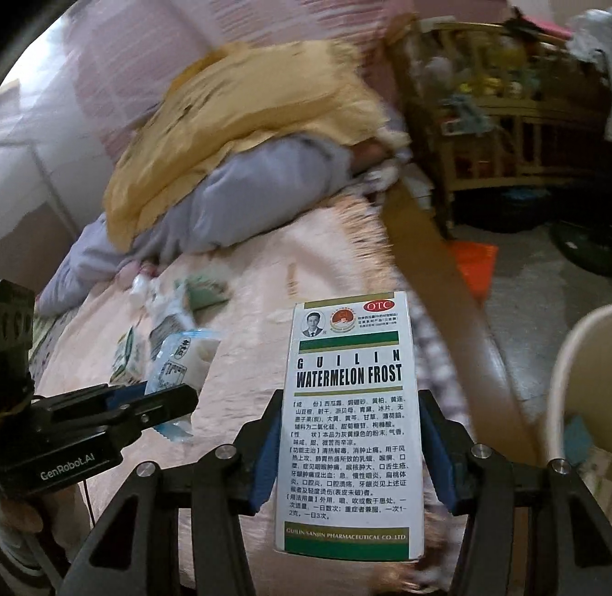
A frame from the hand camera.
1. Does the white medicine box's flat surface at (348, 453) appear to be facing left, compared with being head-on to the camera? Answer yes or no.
yes
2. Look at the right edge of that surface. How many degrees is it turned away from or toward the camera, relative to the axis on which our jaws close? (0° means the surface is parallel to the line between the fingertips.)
15 deg toward
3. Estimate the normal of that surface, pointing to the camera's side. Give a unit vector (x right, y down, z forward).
(-0.38, -0.54, -0.75)
